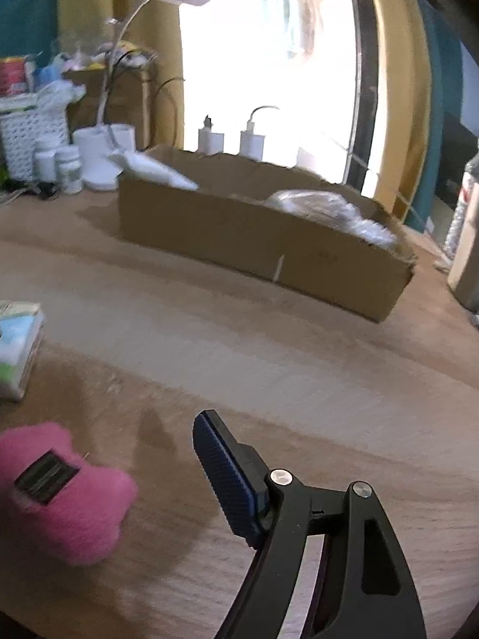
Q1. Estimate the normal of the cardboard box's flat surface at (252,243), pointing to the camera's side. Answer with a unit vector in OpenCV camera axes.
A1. (-0.25, 0.74, -0.63)

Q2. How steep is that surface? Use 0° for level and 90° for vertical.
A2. 81°

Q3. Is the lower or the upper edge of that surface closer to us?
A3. upper

